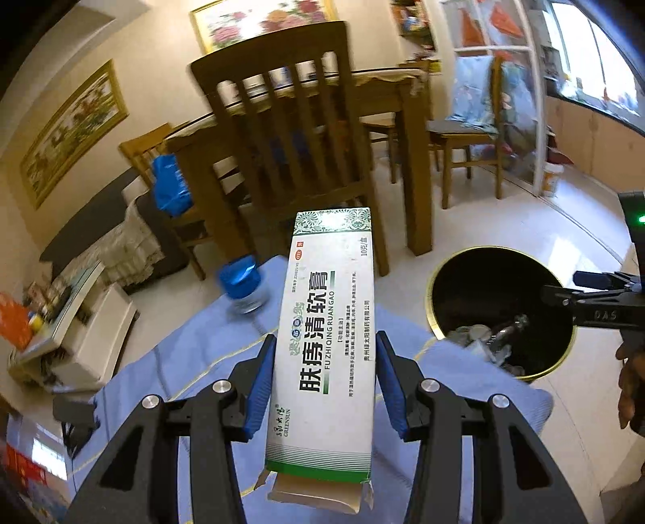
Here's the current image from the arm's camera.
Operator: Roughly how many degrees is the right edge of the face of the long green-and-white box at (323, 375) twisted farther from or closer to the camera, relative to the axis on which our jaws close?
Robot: Closer to the camera by 10°.
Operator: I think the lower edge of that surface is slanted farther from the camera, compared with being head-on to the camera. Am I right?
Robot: Nope.
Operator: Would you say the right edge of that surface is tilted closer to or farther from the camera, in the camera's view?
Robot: Closer to the camera.
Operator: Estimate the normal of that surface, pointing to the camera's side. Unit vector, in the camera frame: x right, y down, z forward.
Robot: x=-0.16, y=-0.57, z=-0.81
